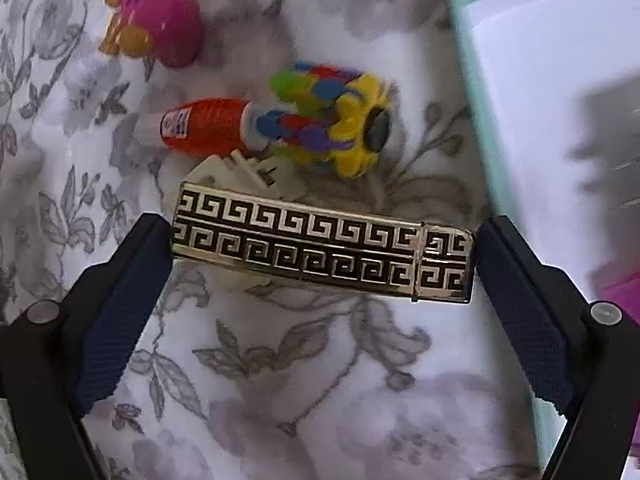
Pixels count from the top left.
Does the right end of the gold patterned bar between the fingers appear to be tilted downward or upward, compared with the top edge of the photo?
down
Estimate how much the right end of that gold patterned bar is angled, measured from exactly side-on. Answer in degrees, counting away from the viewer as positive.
0
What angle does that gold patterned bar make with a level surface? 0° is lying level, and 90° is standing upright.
25 deg
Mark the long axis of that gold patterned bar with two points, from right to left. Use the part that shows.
x=474, y=269 and x=173, y=214
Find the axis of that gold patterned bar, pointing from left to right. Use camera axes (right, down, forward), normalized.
(0.98, 0.19, -0.02)
